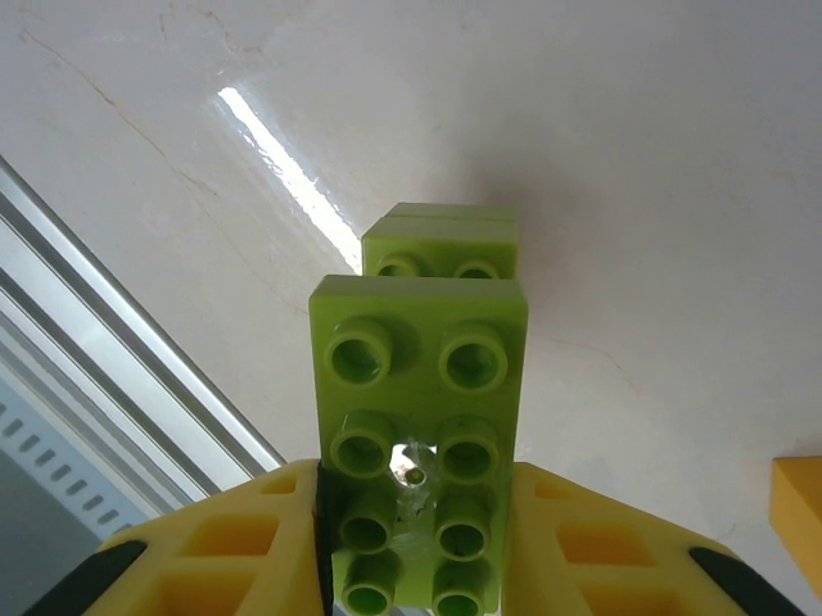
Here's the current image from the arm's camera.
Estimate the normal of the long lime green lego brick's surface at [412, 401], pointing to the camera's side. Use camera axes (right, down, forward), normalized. [-0.08, 0.33, -0.94]
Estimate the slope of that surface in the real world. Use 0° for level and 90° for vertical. 6 deg.
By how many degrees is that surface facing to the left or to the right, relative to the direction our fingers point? 4 deg left.
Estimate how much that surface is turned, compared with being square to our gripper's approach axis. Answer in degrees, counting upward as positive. 7
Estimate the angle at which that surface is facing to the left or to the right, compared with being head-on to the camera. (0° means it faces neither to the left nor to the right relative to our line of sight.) 5 deg left.
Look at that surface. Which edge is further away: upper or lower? Lower.
